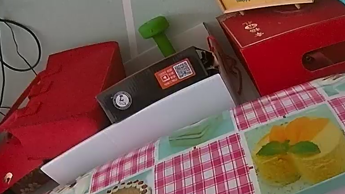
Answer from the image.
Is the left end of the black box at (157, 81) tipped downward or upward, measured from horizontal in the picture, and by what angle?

28° downward

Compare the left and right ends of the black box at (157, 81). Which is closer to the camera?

The right end

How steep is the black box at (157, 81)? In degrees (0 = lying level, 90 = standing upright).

2°

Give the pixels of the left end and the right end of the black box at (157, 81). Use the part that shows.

(104, 112) and (212, 55)

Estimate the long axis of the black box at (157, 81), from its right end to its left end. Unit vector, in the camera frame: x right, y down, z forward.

[-0.88, 0.46, 0.13]

